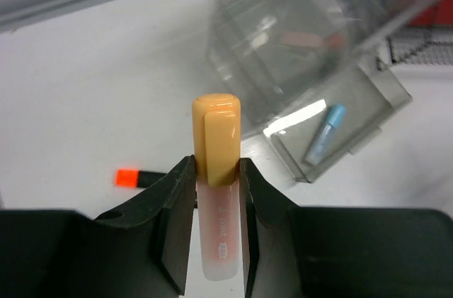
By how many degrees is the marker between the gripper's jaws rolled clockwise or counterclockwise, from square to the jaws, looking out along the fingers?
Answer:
0 deg
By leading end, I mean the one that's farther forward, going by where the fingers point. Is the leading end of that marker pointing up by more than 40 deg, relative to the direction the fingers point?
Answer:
Yes
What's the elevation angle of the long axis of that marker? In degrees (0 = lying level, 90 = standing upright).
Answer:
32 deg
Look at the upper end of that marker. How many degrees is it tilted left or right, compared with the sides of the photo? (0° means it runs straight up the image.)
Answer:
Left by 2 deg
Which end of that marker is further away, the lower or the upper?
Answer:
Lower
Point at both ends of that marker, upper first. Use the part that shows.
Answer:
(215, 94) and (220, 280)
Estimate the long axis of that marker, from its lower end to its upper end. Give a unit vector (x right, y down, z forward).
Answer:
x=-0.01, y=-0.90, z=-0.44
